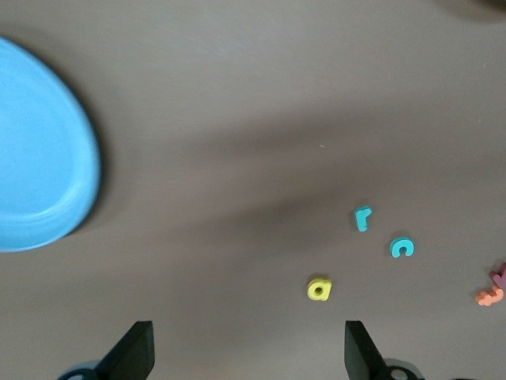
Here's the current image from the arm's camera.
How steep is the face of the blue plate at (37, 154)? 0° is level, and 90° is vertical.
3°.

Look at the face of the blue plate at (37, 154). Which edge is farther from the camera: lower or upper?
Lower.

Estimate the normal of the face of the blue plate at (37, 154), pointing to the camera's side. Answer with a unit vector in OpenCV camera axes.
[-0.05, 0.28, -0.96]

